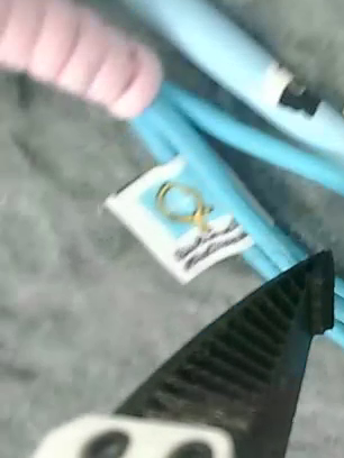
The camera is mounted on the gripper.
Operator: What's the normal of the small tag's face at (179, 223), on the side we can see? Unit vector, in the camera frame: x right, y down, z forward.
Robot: (-0.34, 0.41, -0.85)
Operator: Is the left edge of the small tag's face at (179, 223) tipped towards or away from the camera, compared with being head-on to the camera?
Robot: Away.
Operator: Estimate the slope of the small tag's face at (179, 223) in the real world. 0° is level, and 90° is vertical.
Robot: 0°.
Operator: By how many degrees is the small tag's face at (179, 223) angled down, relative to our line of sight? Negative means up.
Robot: 25
